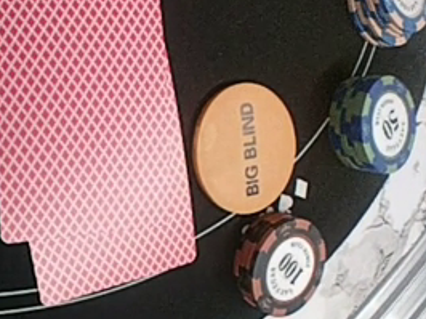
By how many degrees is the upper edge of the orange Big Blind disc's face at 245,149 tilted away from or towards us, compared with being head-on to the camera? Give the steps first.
Normal (right, down, forward): x=0.54, y=0.11, z=-0.83
Result: towards by 7 deg
